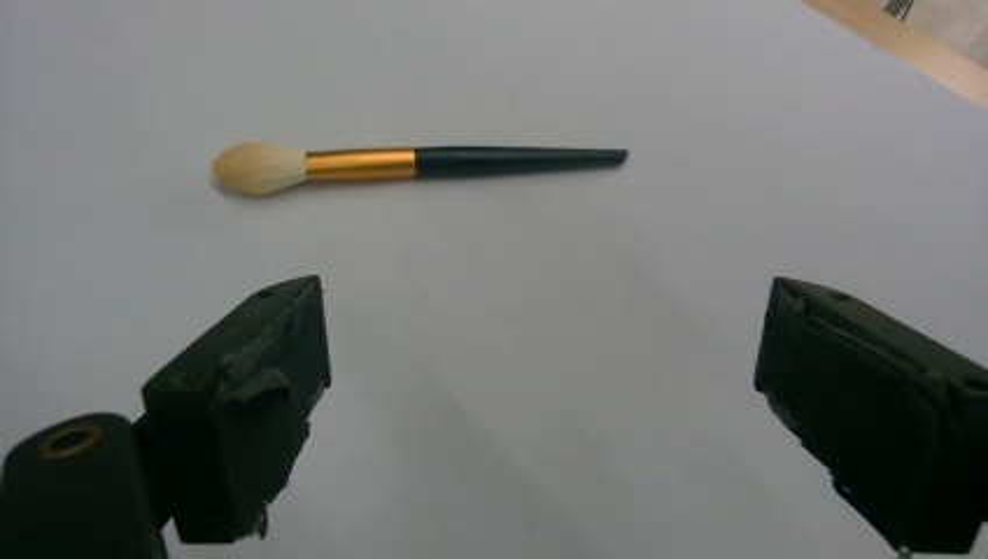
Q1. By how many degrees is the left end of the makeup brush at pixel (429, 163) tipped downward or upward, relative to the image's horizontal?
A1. 2 deg down

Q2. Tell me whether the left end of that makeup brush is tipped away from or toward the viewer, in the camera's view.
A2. Toward

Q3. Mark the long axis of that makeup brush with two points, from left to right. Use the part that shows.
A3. (213, 171) and (627, 157)

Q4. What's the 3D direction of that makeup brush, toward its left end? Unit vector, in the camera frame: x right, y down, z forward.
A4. x=-0.97, y=0.09, z=-0.23

